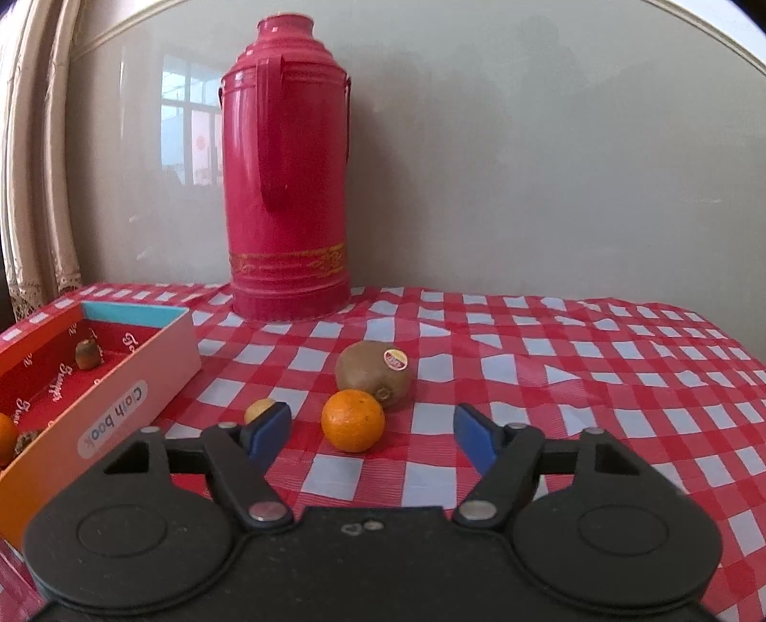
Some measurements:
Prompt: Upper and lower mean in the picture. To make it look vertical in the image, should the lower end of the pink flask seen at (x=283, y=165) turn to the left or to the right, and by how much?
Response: 0°

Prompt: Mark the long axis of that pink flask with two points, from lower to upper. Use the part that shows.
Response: (x=290, y=320) and (x=289, y=13)

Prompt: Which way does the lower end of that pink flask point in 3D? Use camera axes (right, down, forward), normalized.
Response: [-0.05, 0.90, 0.43]

